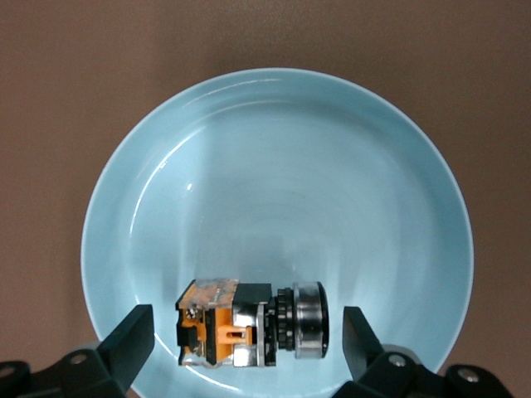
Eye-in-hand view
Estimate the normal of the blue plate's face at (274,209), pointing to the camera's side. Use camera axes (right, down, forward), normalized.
(-0.02, 0.10, -1.00)
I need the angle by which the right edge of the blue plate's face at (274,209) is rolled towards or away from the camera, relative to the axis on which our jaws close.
0°.
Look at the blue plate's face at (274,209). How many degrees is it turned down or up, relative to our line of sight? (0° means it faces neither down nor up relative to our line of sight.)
Down by 7°.
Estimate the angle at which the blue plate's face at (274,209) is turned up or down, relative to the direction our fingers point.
Down by 1°.
